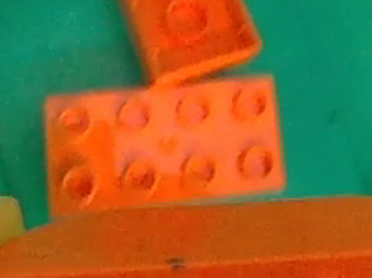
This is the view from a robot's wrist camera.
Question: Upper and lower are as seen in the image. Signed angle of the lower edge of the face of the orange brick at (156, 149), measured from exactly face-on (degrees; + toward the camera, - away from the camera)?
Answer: -2

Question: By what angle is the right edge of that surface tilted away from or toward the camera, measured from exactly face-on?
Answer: 9 degrees away

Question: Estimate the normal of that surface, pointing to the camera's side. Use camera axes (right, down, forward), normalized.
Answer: (0.19, 0.02, -0.98)

